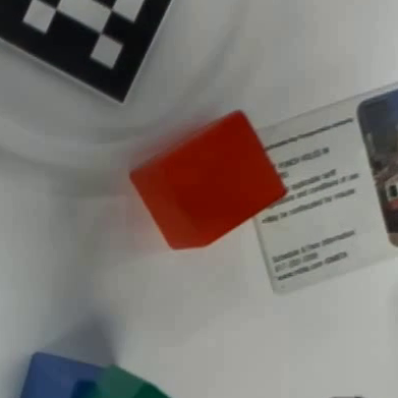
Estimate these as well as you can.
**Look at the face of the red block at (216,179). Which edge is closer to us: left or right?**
The left edge.

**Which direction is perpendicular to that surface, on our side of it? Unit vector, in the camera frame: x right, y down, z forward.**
(0.33, -0.03, -0.94)

